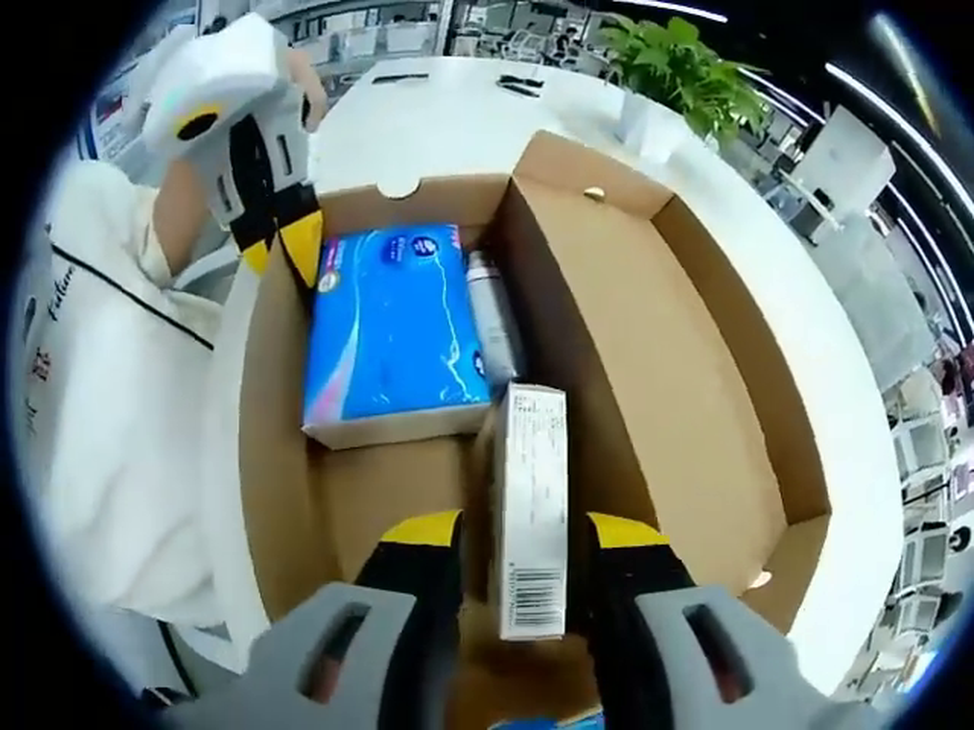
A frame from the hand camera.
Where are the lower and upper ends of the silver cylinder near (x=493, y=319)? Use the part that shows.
(x=511, y=387) and (x=475, y=250)
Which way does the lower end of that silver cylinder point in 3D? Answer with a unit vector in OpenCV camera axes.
x=0.21, y=0.88, z=-0.43
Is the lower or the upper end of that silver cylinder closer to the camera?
lower
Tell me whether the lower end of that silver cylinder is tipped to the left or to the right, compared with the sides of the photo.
right
